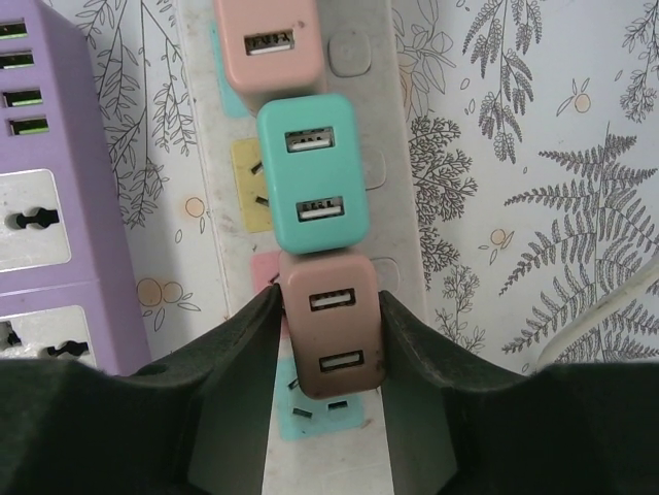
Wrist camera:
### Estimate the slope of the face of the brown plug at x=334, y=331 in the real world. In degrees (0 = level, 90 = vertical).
2°.

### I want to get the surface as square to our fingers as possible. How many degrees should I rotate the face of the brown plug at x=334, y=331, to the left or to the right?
Turn it to the left by 8°.

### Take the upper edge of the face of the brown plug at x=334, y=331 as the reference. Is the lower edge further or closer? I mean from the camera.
Further.

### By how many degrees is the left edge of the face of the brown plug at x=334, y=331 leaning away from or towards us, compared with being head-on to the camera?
Towards us by 7°.

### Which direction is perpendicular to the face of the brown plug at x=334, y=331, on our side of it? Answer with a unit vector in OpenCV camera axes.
[0.10, 0.16, -0.98]

